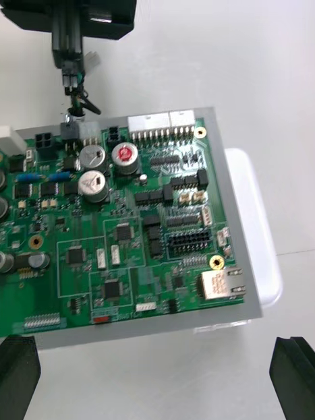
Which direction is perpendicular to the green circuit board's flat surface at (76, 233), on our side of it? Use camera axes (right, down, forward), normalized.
x=0.01, y=-0.30, z=-0.95
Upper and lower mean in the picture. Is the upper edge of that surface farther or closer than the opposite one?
farther
